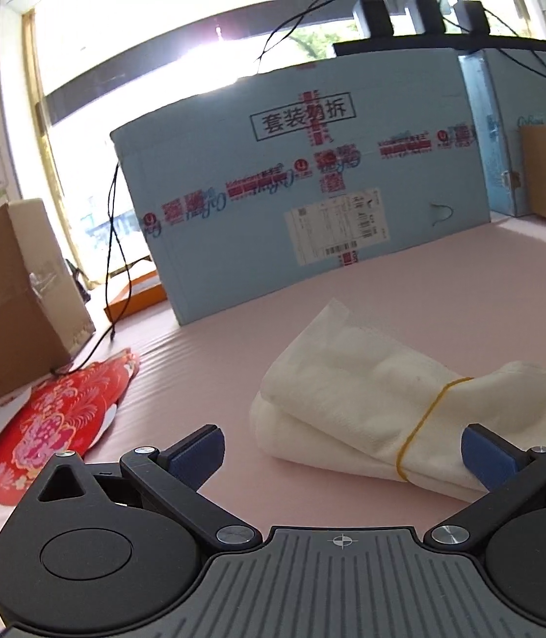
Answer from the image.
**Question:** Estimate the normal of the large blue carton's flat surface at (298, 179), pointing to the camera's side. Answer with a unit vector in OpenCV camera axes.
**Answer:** x=0.07, y=0.34, z=-0.94

